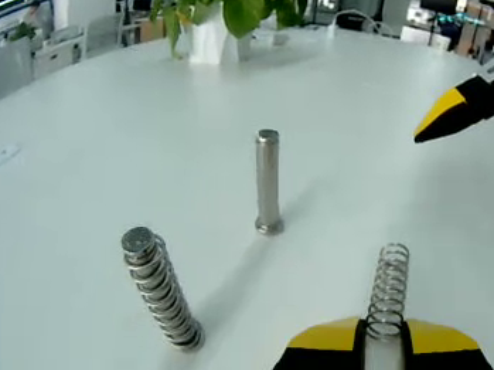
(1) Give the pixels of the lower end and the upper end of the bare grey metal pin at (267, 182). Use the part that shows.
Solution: (270, 234) and (267, 129)
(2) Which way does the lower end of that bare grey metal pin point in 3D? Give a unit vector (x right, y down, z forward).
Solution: [0.07, 0.81, 0.58]
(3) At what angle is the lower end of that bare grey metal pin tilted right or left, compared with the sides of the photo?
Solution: right by 2°
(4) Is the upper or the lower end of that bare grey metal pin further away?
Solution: lower
